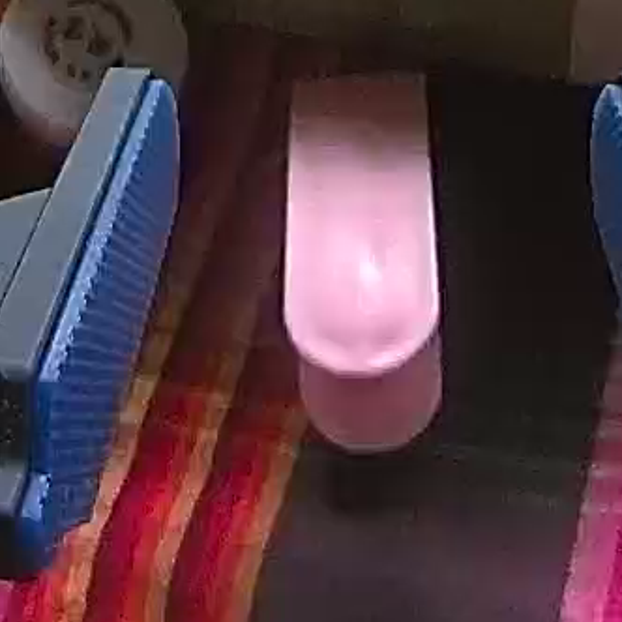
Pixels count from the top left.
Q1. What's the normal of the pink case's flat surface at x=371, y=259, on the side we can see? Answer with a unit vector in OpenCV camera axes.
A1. (-0.13, -0.45, -0.88)

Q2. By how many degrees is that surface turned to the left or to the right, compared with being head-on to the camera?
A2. to the left by 6°

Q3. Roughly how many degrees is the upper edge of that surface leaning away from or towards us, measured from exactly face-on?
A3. away from us by 29°

